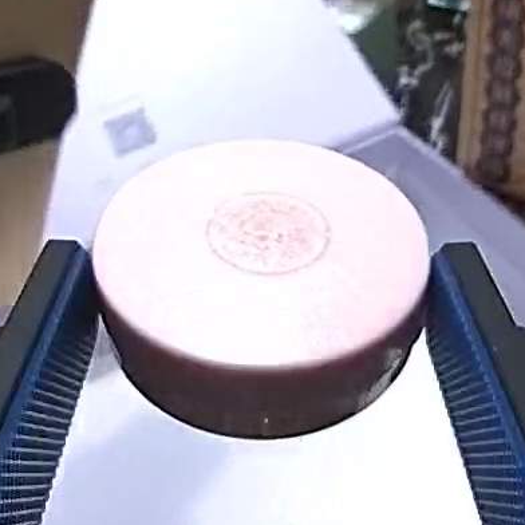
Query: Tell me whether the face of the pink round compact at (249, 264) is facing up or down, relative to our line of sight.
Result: Up
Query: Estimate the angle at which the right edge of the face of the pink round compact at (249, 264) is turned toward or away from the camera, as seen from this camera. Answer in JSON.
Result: {"direction": "toward", "degrees": 1}
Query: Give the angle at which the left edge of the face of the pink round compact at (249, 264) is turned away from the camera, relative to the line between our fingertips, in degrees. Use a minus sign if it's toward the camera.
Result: 0
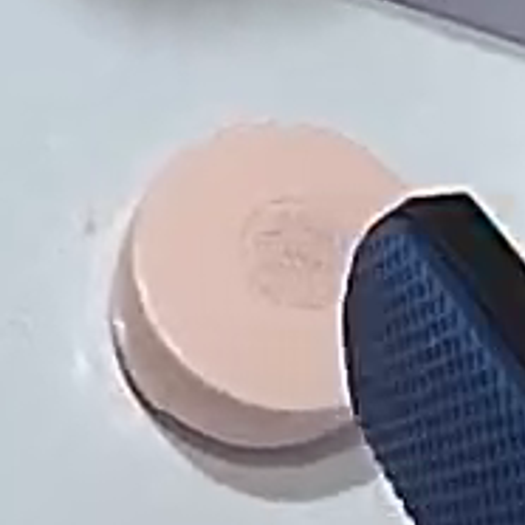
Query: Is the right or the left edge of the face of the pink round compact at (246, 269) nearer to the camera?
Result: Left
